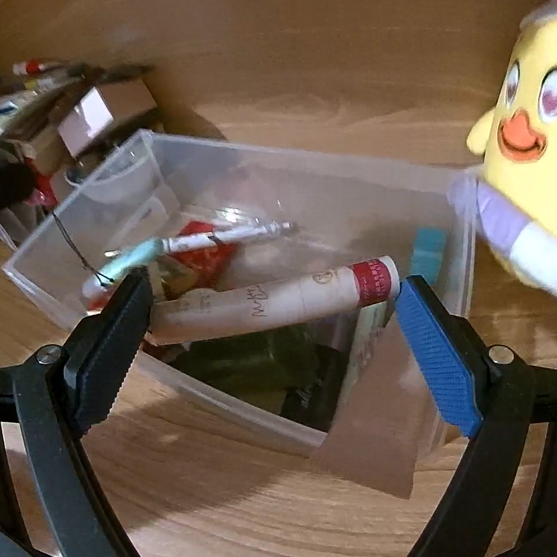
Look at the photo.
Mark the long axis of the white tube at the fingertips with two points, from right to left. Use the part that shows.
(398, 274) and (145, 327)

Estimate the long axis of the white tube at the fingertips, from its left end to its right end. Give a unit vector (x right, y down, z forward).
x=0.98, y=-0.21, z=0.02

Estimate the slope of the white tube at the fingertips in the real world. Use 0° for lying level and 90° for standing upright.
3°

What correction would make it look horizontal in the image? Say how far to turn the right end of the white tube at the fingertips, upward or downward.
Turn it down by 12°

